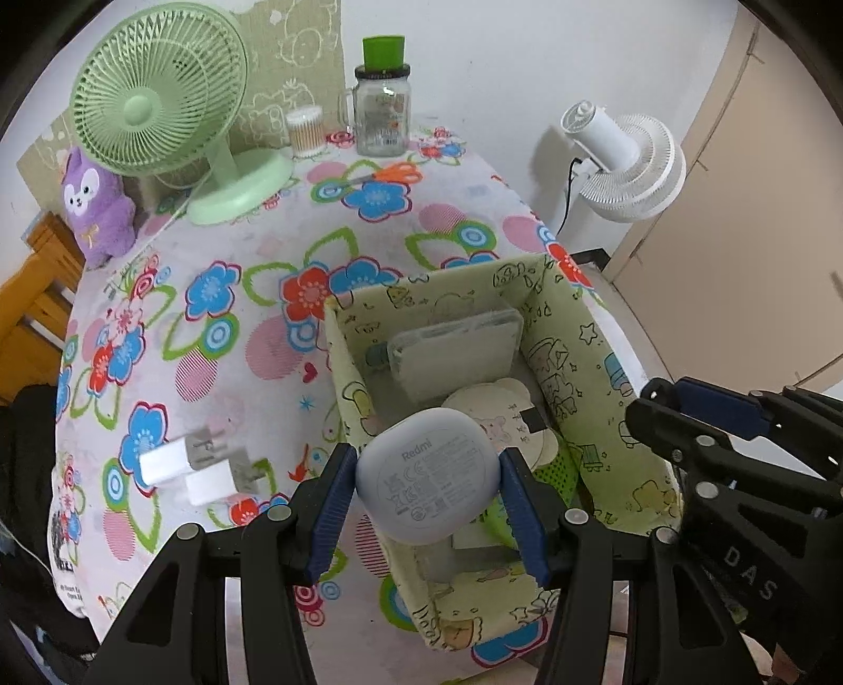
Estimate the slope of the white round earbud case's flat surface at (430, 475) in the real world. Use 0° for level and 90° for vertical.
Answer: 7 degrees
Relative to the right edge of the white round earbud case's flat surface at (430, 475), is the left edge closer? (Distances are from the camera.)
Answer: yes
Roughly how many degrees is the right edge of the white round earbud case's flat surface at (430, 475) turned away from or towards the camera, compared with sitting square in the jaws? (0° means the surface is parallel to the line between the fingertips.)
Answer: 7 degrees away
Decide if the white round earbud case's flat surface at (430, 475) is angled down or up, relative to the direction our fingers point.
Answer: up
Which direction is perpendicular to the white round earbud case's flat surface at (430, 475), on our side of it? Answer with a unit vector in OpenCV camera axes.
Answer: x=0.13, y=-0.38, z=-0.92
